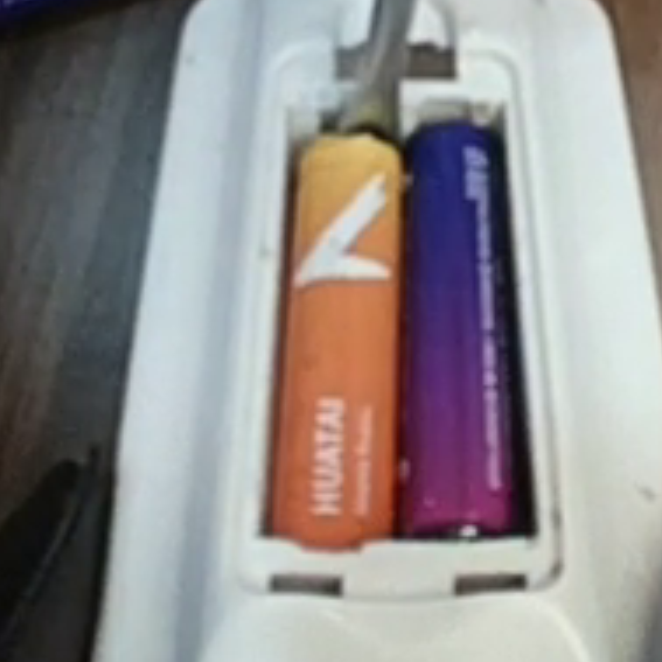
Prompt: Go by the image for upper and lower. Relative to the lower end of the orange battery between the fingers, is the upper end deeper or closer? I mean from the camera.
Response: deeper

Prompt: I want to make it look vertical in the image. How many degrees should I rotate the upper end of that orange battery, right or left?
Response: turn it 6° left

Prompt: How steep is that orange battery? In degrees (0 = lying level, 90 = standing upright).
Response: 24°

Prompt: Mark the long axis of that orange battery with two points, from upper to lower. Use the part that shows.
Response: (360,137) and (320,548)

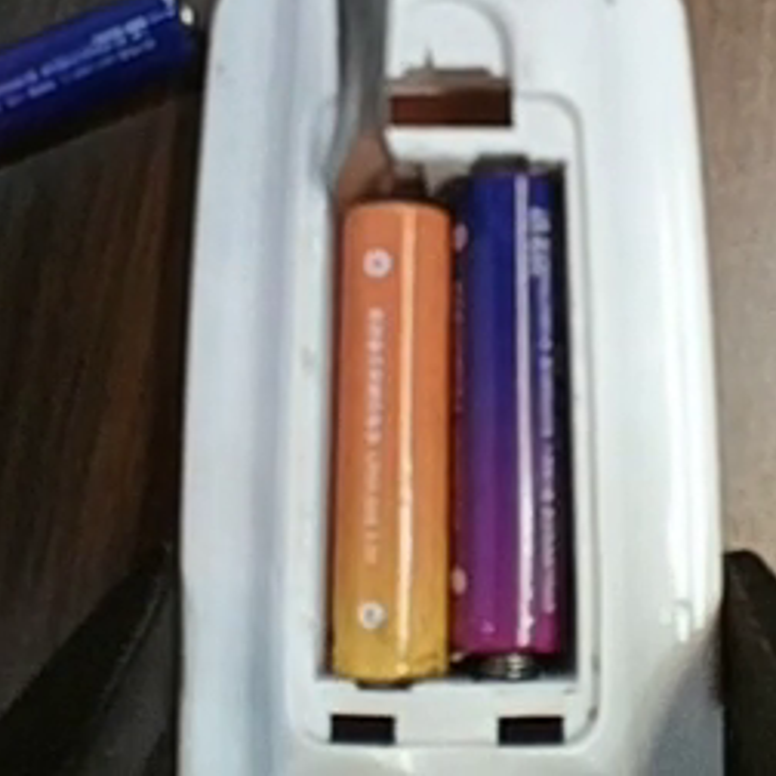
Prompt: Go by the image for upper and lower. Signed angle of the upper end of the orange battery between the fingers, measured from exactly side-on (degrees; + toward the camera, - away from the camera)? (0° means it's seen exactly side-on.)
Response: -4

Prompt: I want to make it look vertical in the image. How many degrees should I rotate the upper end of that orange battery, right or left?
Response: turn it 1° left

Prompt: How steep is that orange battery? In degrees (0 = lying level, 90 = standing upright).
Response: 6°

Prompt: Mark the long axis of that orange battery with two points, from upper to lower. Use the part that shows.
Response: (395,201) and (386,682)

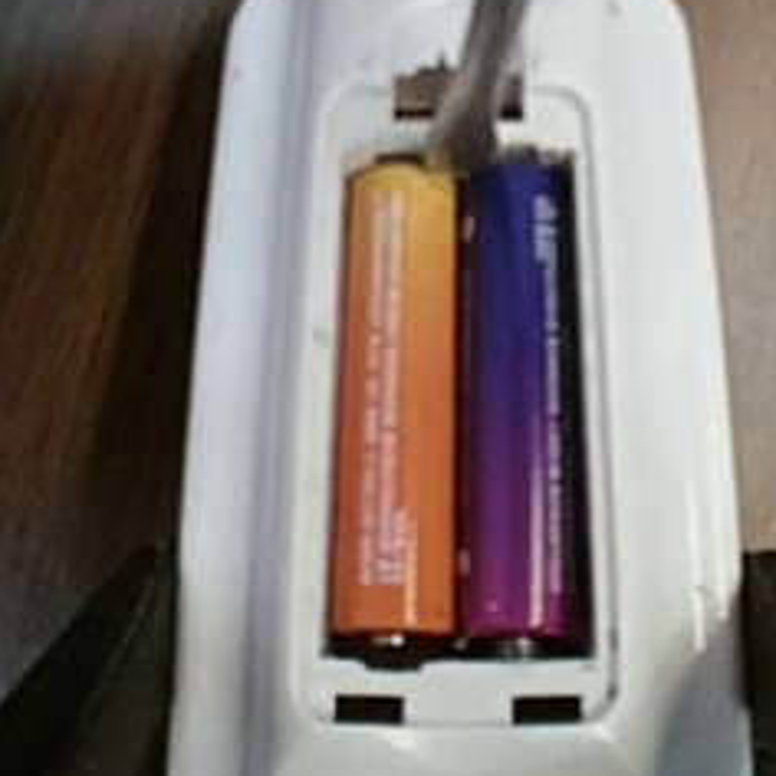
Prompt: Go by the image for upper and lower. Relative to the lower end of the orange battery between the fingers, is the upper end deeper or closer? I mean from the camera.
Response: deeper

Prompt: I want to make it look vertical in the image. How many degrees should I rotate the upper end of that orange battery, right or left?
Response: turn it 2° left

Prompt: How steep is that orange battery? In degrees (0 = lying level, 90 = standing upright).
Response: 19°

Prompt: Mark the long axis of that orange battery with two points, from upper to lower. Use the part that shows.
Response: (406,162) and (392,644)

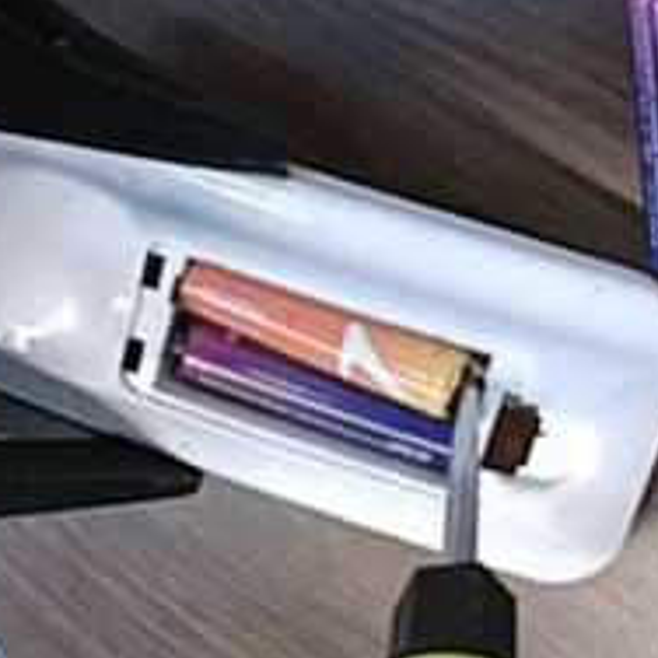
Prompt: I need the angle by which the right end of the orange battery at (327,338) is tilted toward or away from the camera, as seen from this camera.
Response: 6° toward

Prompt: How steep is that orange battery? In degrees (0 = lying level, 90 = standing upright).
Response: 21°

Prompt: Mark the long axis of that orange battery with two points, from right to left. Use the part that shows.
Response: (475,392) and (180,282)

